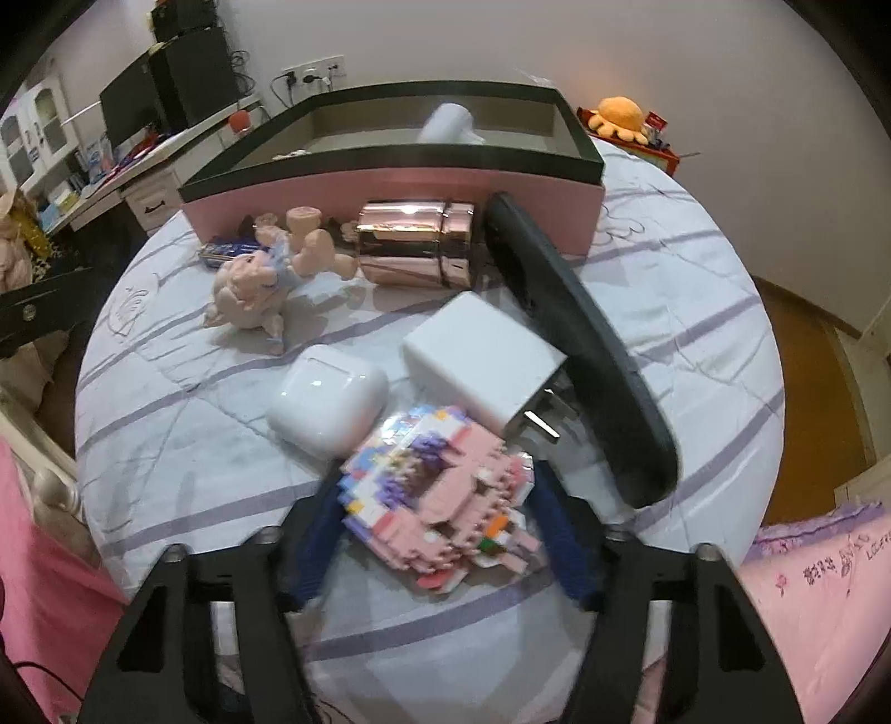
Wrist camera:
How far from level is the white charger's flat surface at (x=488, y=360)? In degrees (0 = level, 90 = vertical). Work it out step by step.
Normal (right, down, forward): x=-0.05, y=-0.56, z=-0.83
Up: x=-0.04, y=-0.57, z=-0.82
Result: 1 degree
